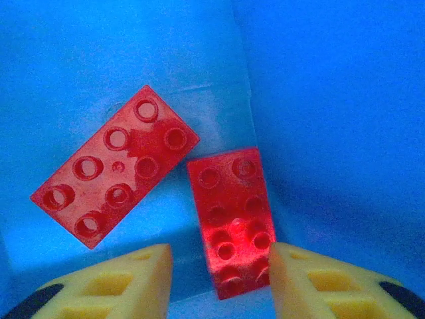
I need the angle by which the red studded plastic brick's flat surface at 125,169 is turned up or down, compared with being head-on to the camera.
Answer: 6 deg down
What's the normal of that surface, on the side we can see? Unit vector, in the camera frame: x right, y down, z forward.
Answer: [0.12, 0.07, -0.99]
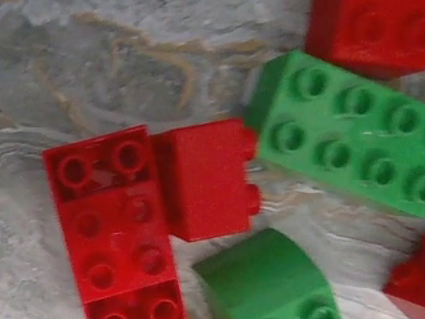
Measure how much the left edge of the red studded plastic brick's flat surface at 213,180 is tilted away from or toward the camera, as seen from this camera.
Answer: 18 deg toward
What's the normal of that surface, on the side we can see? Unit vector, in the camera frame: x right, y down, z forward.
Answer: [0.30, 0.02, -0.95]
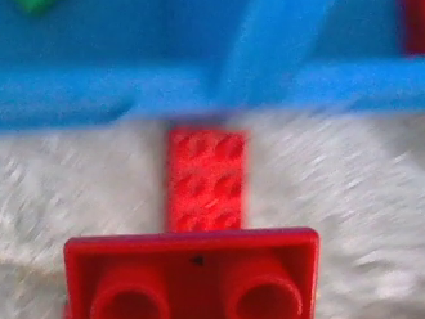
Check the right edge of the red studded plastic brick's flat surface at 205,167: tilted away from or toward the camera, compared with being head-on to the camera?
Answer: away
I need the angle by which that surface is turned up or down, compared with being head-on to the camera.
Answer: 3 deg up
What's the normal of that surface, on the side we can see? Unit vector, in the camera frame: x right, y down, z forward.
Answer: [0.27, -0.06, -0.96]
